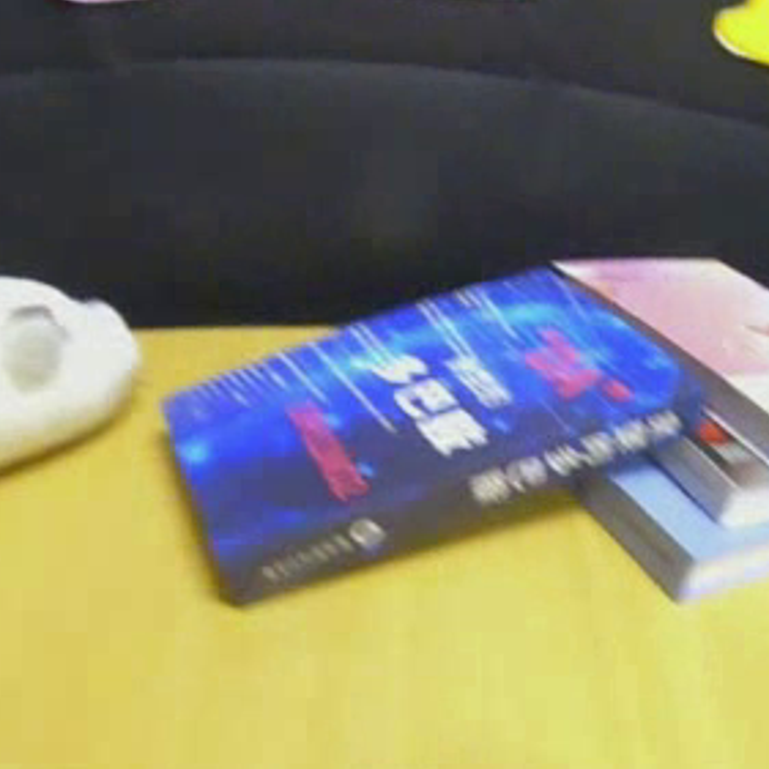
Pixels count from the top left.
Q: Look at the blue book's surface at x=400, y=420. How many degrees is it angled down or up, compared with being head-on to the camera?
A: up by 52°
